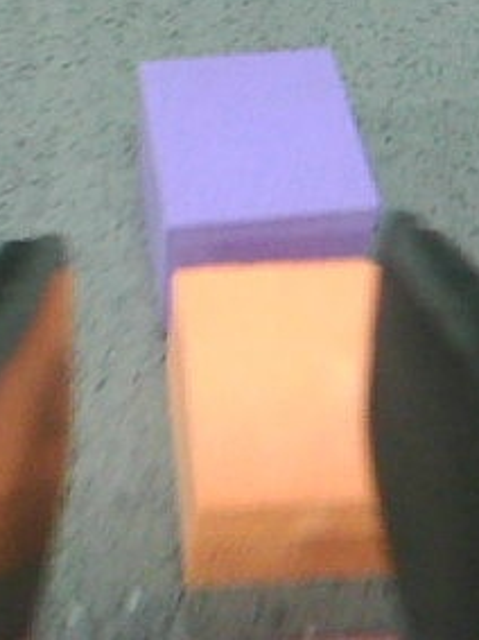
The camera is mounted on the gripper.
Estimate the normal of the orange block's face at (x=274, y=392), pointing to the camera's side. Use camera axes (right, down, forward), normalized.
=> x=0.07, y=-0.48, z=-0.87
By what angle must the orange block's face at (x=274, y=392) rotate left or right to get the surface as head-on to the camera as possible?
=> turn it 6° left
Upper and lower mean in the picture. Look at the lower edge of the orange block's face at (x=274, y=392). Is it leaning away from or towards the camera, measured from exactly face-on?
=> towards
